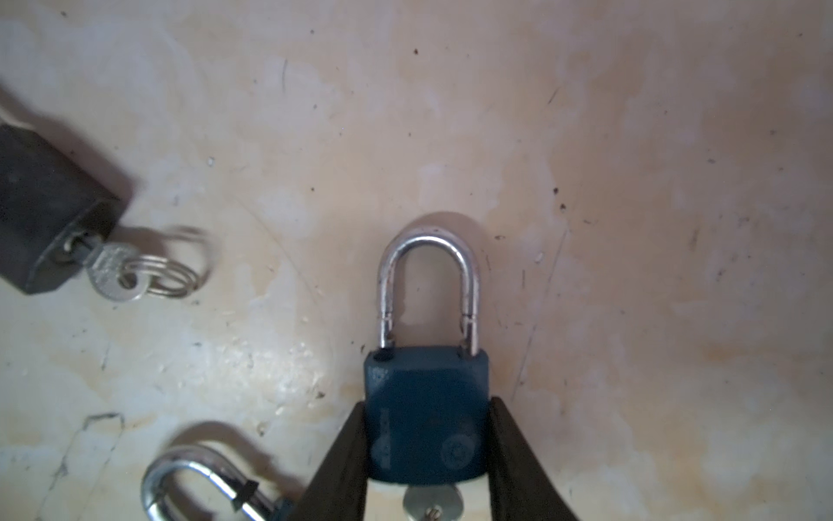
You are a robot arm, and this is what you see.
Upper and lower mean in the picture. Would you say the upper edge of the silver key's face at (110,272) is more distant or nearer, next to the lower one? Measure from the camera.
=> Nearer
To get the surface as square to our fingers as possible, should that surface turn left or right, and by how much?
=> Turn it 7 deg left
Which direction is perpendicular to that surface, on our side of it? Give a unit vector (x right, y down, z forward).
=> (0.11, 0.20, -0.97)
